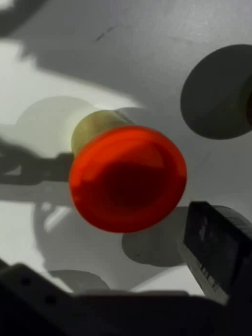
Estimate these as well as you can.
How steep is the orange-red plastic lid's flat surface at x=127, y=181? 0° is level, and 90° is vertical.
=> 5 deg
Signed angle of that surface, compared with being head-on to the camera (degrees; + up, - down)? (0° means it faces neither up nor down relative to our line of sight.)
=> -24
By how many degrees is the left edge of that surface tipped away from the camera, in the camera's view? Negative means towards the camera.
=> -16
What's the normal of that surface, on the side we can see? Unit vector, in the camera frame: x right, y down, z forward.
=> [0.26, 0.36, -0.90]
